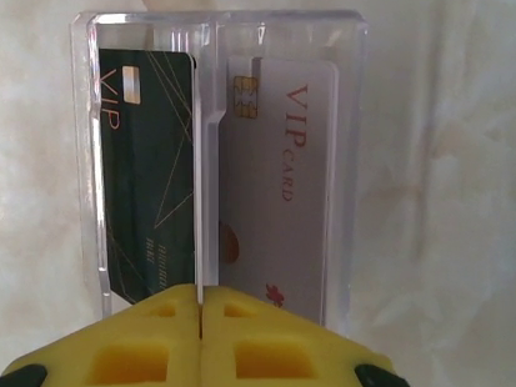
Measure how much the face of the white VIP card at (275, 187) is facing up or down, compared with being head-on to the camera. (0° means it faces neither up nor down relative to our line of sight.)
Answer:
17 degrees down
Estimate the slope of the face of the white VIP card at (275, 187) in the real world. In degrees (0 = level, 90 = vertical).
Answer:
43 degrees
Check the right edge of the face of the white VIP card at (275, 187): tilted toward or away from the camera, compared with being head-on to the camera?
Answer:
toward
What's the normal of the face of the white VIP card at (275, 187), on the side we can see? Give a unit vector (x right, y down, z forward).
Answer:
[-0.61, 0.25, -0.75]
